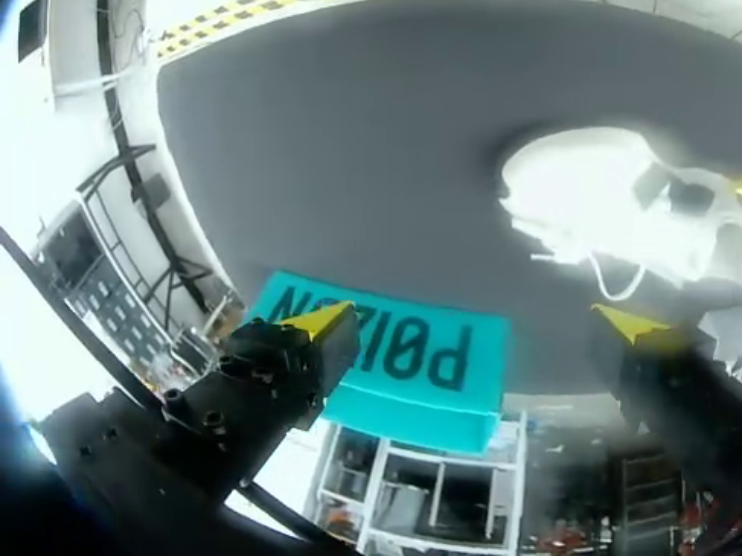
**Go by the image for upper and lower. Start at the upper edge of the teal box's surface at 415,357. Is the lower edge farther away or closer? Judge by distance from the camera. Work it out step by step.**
Normal (right, down, forward): (-0.15, -0.66, -0.74)
Result: Closer

